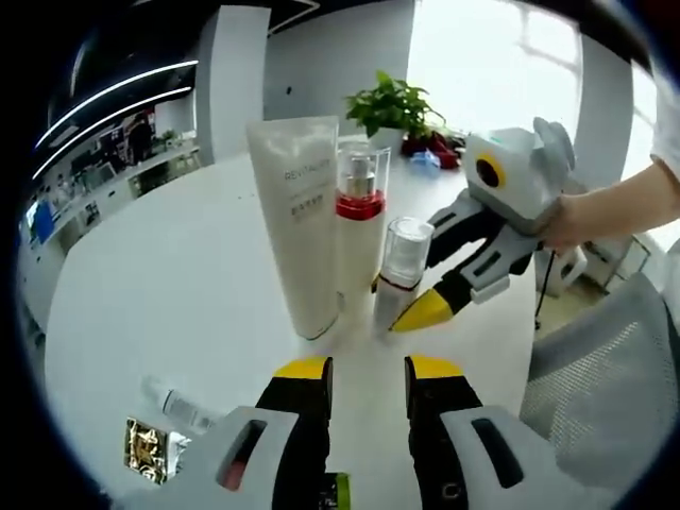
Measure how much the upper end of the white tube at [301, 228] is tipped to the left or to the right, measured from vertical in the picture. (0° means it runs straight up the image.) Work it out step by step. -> Ends: upper [295, 117]; lower [318, 338]
Result: 6° left.
